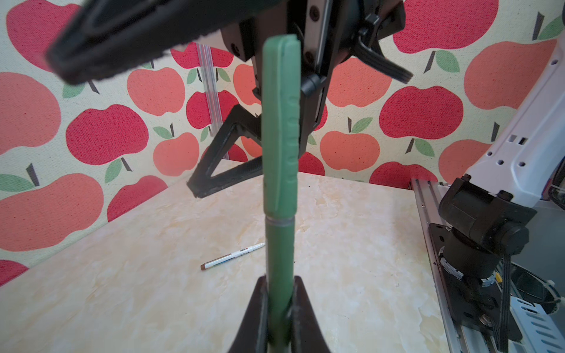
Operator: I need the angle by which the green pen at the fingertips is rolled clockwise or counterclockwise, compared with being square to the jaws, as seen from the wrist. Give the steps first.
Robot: Ends: upper x=278, y=34; lower x=281, y=352
Axis, lower to upper (right, down, forward): (0.00, -0.96, -0.28)
Fingers: (-0.03, -0.46, 0.89)
Result: Counterclockwise by 1°.
